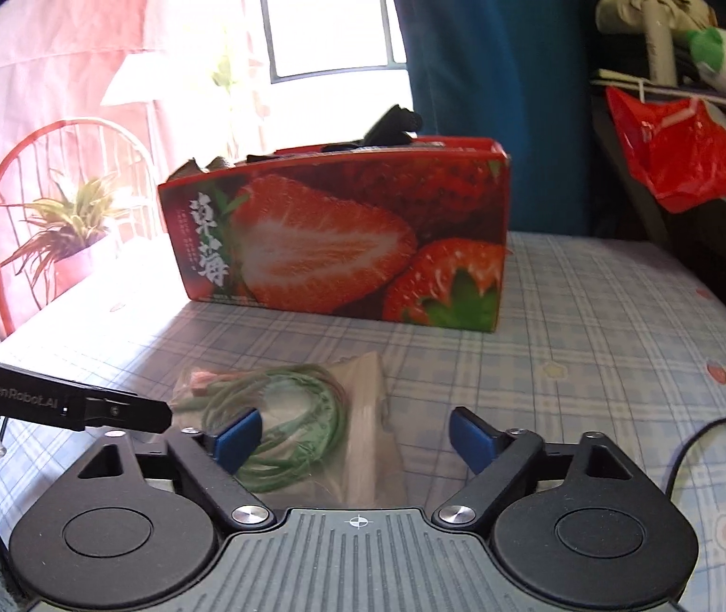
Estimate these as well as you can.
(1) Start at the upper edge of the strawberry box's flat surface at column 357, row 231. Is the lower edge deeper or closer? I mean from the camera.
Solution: Deeper
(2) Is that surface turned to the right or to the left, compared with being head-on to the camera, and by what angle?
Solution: 21° left
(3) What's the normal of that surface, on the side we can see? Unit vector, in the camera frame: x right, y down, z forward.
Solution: x=-0.33, y=0.49, z=-0.81
